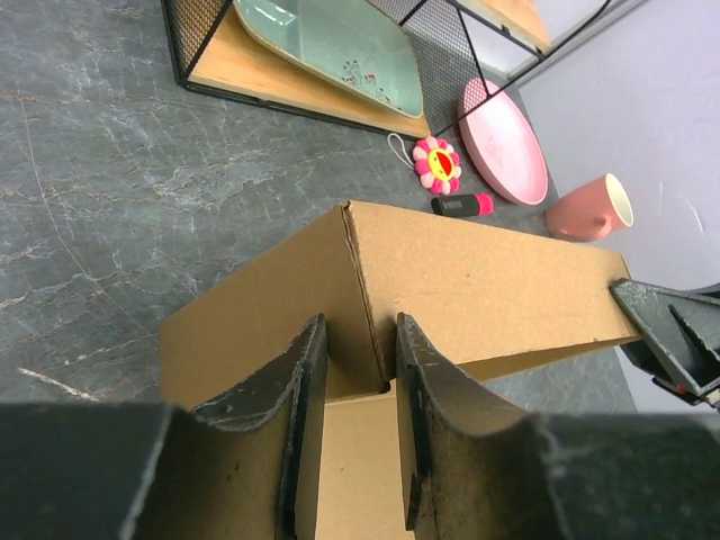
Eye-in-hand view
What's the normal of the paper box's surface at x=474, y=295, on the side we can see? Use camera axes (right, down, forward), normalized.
[0.65, -0.27, -0.71]
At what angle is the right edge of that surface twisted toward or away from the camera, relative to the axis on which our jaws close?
Away from the camera by 41°.
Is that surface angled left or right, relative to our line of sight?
Right.
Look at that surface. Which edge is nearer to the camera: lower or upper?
The lower edge.
